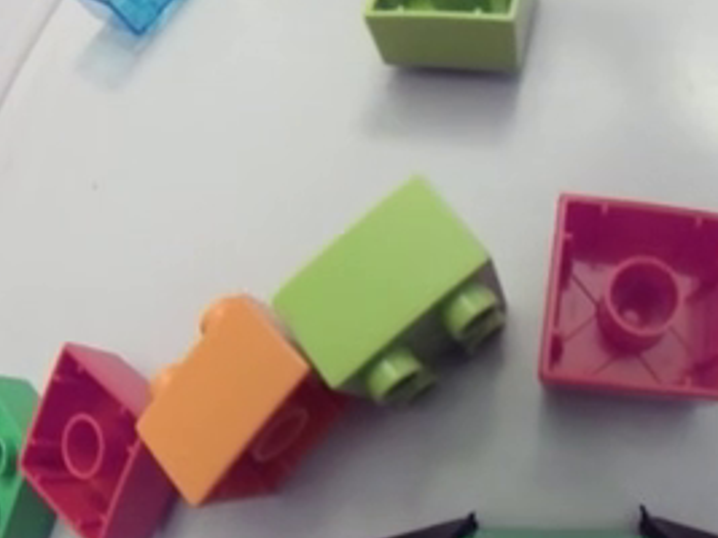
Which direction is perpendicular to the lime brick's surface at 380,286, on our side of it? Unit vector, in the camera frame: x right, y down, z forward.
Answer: x=-0.31, y=-0.28, z=-0.91
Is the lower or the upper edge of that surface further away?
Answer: The upper edge
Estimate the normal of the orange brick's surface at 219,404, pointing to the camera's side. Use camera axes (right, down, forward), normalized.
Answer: x=-0.29, y=-0.28, z=-0.92
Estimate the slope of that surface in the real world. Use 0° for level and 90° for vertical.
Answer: 1°
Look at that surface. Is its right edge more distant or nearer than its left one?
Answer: Nearer
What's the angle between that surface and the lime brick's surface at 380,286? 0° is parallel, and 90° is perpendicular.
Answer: 1°
